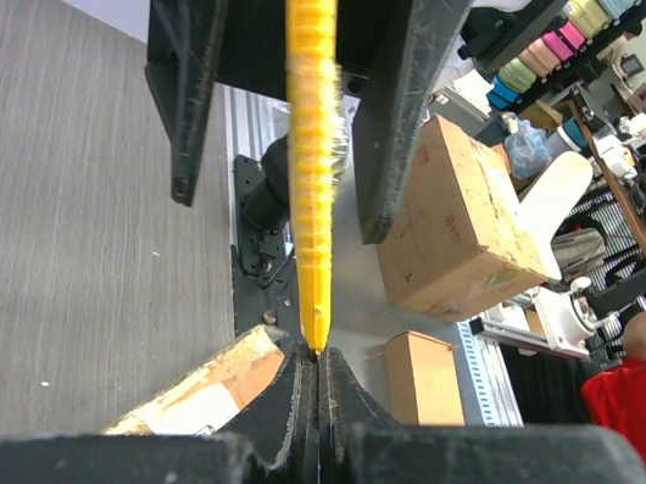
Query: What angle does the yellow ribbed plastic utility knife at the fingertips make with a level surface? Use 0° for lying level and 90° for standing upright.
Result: 38°
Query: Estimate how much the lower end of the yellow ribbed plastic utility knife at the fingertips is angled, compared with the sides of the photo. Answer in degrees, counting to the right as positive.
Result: 1
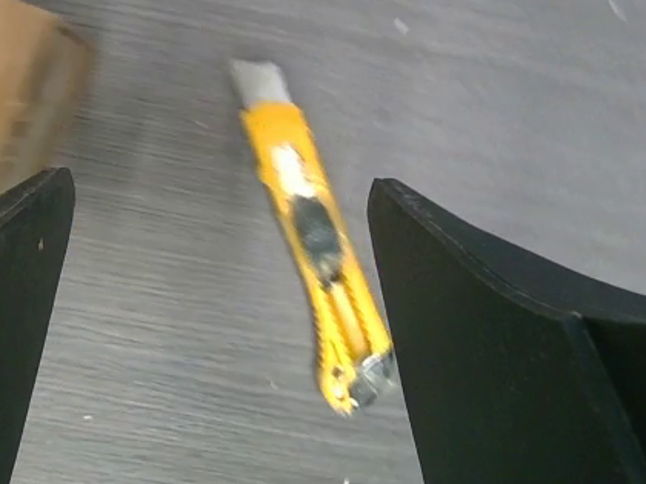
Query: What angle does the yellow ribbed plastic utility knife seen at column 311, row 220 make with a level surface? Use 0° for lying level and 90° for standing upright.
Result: 0°
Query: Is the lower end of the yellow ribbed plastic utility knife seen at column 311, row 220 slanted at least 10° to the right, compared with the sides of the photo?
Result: Yes
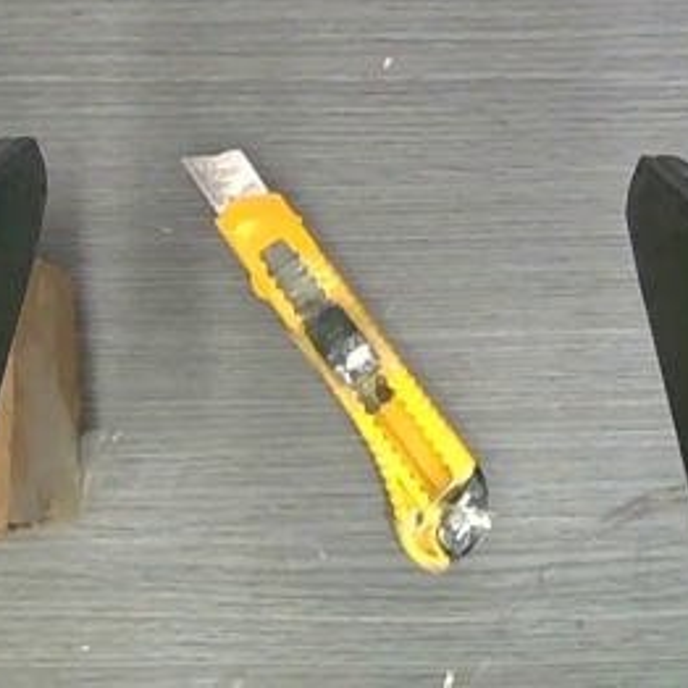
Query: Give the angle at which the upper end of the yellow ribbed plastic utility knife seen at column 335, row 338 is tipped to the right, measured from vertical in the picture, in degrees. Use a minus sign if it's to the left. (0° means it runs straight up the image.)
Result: -35
